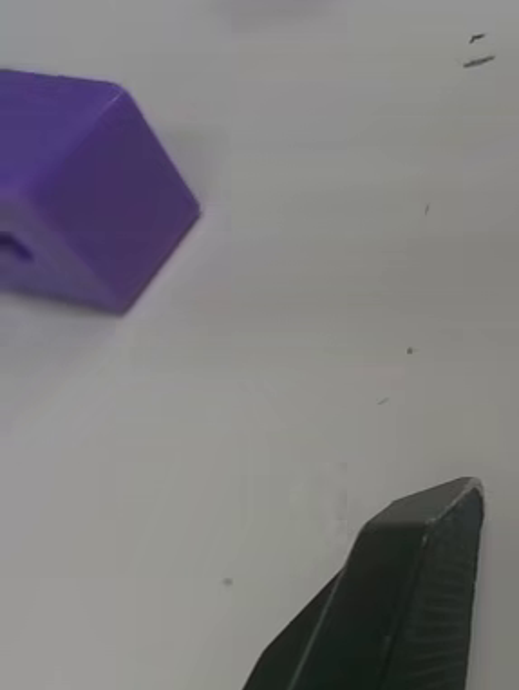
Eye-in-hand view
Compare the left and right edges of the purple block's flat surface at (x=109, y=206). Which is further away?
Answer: right
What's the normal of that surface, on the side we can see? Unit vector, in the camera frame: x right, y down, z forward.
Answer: x=0.77, y=0.17, z=-0.61
